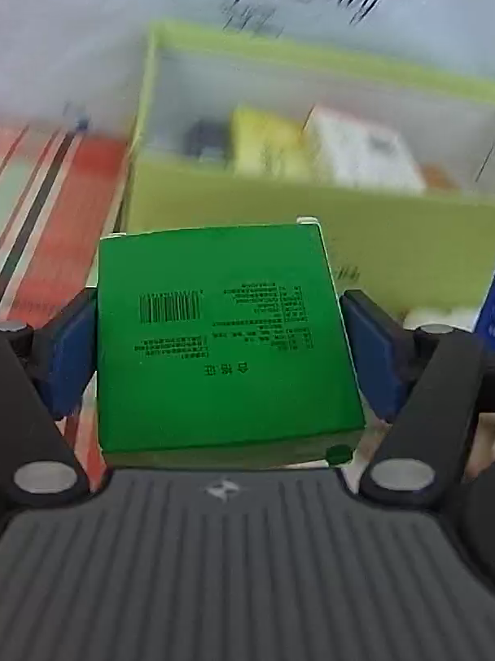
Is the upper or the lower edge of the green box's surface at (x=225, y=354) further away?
The upper edge.
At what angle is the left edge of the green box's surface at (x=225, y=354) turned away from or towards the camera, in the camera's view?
Towards the camera by 1 deg.
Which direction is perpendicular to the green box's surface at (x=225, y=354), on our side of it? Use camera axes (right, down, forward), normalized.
x=0.04, y=-0.45, z=-0.89
